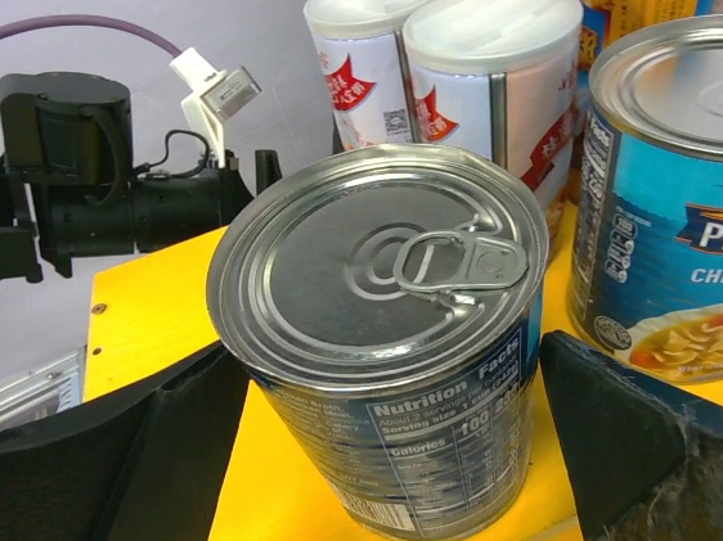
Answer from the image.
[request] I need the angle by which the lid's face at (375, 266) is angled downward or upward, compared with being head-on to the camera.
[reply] up by 41 deg
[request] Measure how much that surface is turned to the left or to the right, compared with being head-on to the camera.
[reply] left by 15 deg
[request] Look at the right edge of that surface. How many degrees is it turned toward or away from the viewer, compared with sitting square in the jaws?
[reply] toward by 9 deg
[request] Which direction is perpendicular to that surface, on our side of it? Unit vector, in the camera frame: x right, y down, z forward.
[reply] [-0.22, -0.63, -0.74]
